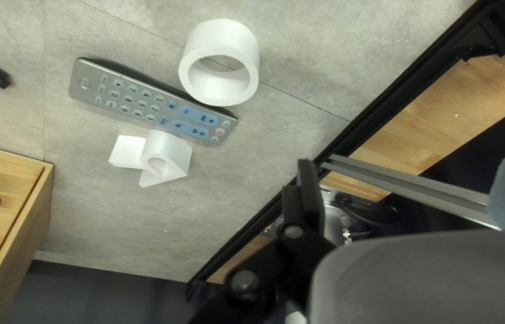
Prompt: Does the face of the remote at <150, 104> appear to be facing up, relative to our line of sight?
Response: no

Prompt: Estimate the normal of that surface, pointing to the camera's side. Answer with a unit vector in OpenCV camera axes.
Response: [0.04, 0.78, -0.63]

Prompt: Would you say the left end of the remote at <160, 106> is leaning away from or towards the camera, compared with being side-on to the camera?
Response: towards

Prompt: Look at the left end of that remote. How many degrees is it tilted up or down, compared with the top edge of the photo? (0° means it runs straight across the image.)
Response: 22° up

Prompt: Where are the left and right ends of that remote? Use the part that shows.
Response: <71, 70> and <232, 135>

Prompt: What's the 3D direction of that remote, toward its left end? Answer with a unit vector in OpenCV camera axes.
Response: [-0.85, -0.31, -0.42]

